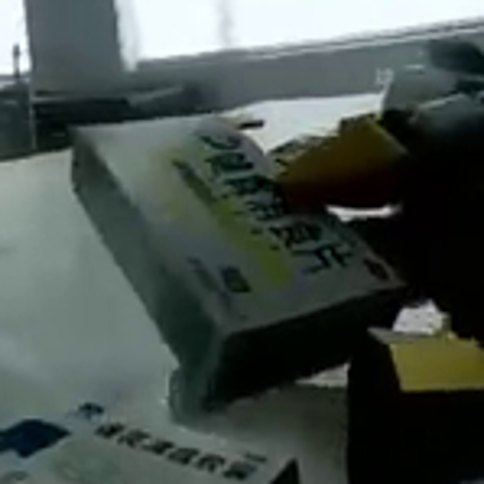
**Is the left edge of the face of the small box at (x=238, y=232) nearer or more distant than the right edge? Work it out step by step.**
Normal (right, down, forward): [0.15, -0.78, -0.60]
Result: nearer

